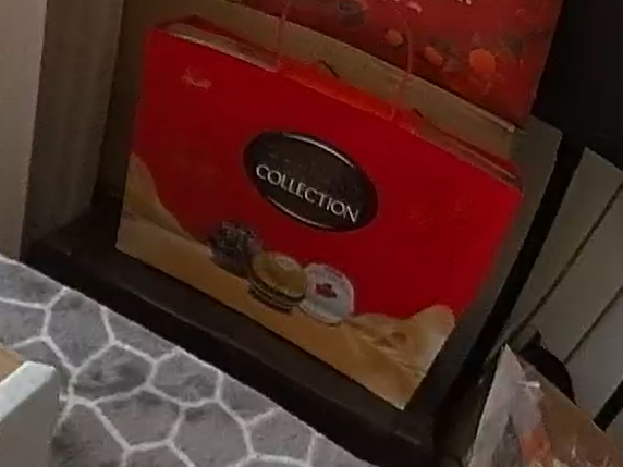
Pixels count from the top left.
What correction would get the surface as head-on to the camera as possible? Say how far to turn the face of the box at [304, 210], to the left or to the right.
turn it right by 16 degrees

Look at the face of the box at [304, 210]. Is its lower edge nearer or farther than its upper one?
farther

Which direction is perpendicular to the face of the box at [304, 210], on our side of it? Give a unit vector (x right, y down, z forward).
[-0.25, 0.39, -0.89]

